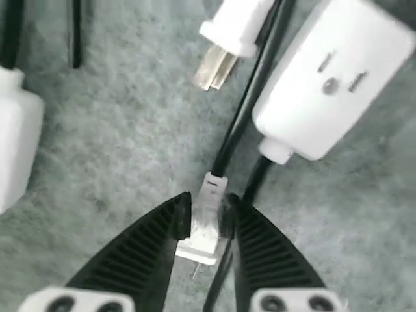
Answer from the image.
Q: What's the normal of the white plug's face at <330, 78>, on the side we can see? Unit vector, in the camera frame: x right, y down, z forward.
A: (-0.09, 0.33, -0.94)
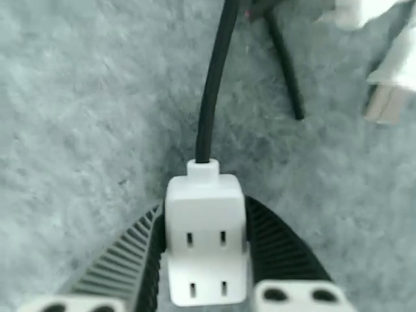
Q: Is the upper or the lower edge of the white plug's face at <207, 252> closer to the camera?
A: upper
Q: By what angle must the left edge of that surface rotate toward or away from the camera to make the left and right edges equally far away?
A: turn it toward the camera by 2 deg
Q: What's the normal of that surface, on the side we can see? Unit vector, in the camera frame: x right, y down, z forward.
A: (-0.02, 0.24, -0.97)
